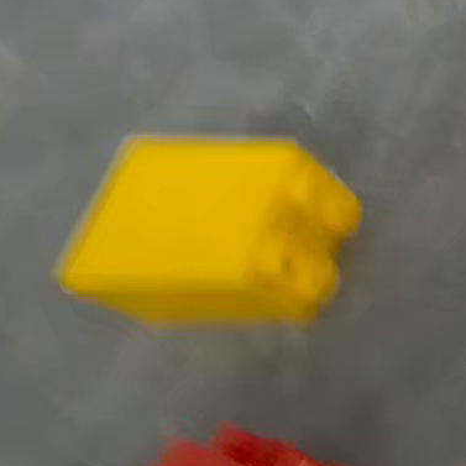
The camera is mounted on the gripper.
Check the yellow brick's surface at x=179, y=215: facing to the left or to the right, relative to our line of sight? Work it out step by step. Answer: Normal (right, down, forward): [-0.47, -0.36, -0.81]
Result: To the left
